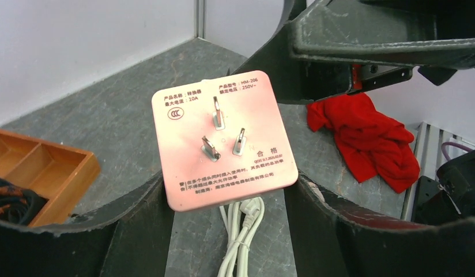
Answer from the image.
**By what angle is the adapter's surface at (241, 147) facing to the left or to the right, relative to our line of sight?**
to the right by 3 degrees

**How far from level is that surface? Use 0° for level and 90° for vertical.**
26 degrees

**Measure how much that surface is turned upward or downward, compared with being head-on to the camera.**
upward by 16 degrees

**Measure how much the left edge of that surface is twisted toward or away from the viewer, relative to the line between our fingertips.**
toward the viewer by 1 degree

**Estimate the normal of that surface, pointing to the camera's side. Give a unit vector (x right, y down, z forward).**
(0.03, -0.32, -0.95)

